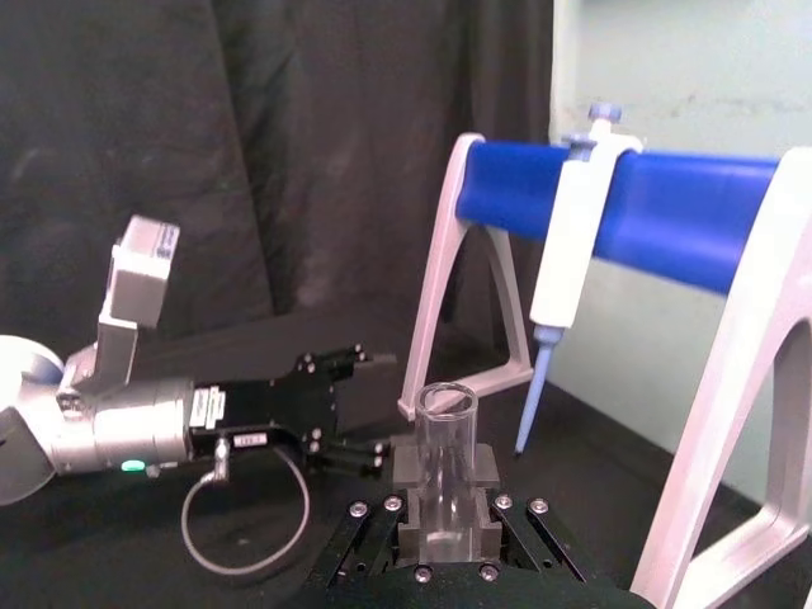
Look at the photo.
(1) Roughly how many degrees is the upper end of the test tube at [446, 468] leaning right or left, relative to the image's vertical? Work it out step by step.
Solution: Ends: upper [444, 383]; lower [449, 563]
Result: left by 2°
